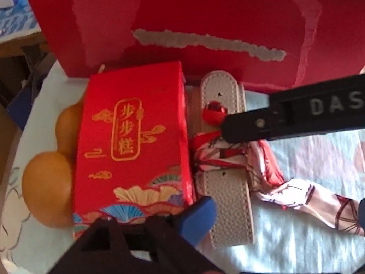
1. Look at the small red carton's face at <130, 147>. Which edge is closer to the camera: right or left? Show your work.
Normal (right, down, forward): x=-0.13, y=-0.44, z=-0.89
Result: right
